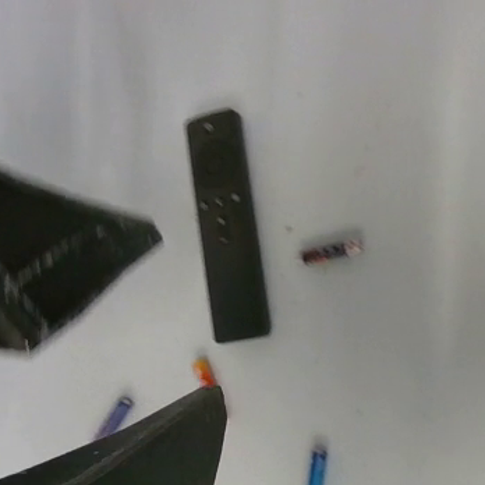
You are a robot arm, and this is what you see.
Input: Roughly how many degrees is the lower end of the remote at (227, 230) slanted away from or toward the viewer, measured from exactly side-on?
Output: 15 degrees toward the viewer
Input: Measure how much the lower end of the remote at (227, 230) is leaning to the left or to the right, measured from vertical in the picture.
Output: 8 degrees to the right
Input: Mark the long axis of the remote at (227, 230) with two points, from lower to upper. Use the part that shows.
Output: (243, 340) and (210, 111)
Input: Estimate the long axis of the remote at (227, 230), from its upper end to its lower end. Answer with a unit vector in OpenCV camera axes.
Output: x=0.12, y=0.97, z=-0.22
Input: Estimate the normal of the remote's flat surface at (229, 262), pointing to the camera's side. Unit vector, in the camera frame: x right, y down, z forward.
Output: x=-0.49, y=-0.11, z=-0.86
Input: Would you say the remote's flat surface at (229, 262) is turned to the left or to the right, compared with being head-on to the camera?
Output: To the left
